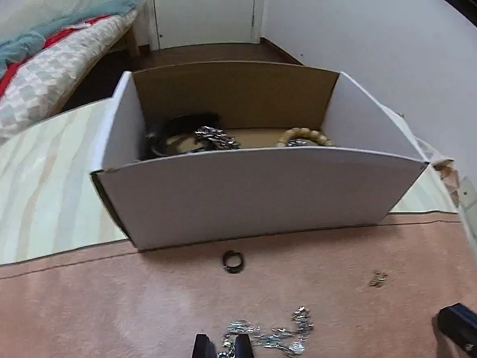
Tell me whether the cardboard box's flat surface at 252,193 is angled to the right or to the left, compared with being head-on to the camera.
to the right
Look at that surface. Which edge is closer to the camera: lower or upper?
the upper edge
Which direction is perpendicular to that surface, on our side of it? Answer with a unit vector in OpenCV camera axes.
x=0.20, y=0.72, z=-0.67
